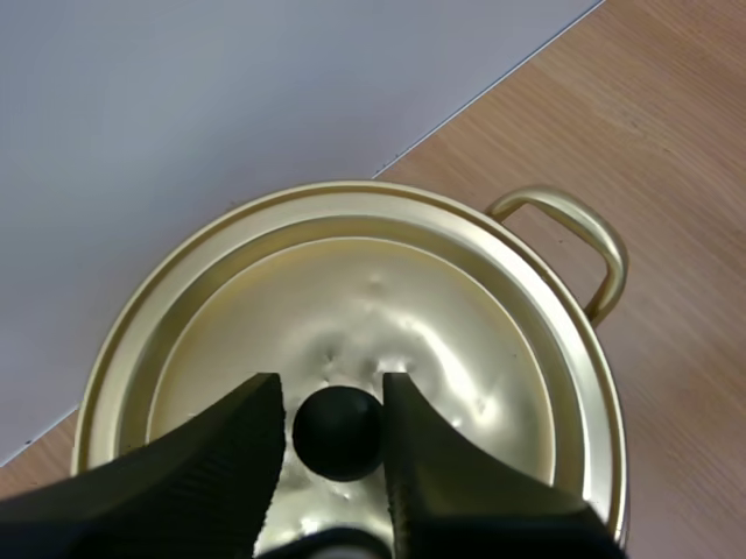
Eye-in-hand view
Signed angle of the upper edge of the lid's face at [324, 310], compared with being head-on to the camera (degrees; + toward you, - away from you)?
-3

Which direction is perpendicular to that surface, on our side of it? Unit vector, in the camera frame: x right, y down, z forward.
x=0.02, y=-0.13, z=-0.99

